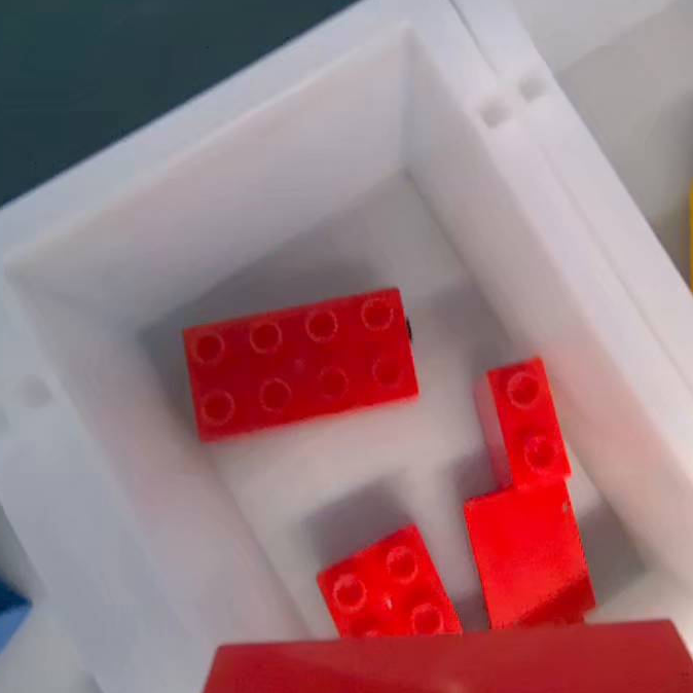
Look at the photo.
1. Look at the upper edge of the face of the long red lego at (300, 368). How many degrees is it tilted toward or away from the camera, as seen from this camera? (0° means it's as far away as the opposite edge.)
Away by 2°.
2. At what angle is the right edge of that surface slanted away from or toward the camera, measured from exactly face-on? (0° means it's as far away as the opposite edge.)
Toward by 11°.
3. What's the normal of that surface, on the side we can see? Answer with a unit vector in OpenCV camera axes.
[-0.12, -0.06, -0.99]
